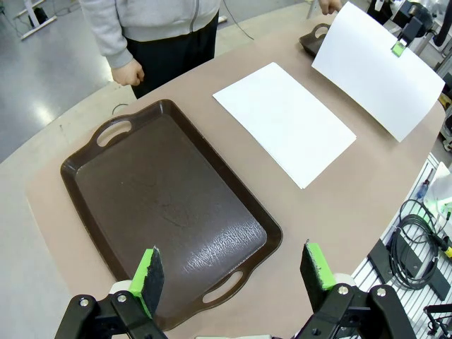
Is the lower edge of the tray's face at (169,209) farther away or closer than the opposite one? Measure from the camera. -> Closer.
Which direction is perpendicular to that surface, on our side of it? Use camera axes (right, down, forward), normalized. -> x=0.07, y=-0.40, z=-0.91
